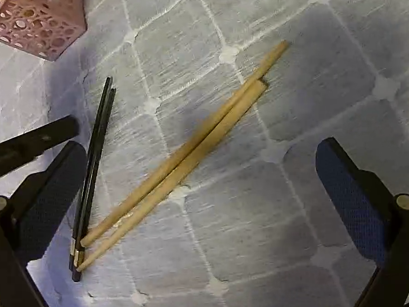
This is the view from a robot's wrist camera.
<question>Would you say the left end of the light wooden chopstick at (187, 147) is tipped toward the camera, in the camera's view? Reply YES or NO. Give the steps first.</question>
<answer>Ends: left (81, 245); right (287, 42)
Axis, right to left (right, down, forward): x=-0.67, y=0.66, z=0.35
Result: NO</answer>
